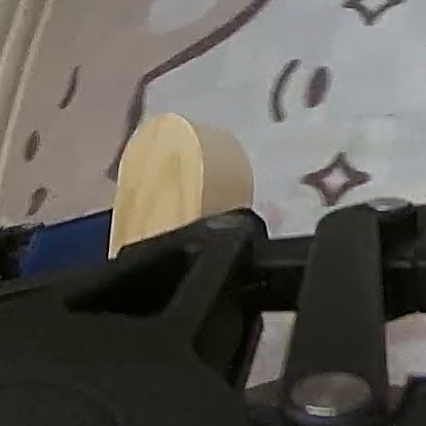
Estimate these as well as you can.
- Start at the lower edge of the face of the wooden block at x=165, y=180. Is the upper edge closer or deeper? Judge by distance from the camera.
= Deeper.
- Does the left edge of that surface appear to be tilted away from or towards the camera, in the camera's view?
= Away.
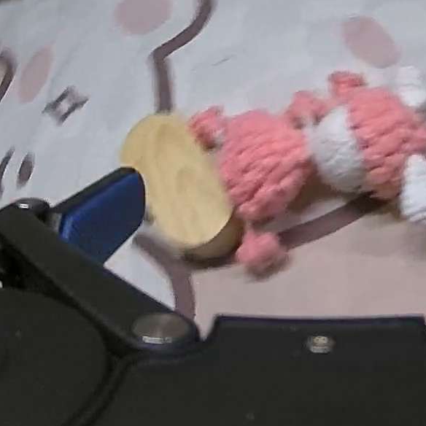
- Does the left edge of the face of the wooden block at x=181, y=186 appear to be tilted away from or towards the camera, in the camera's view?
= Away.
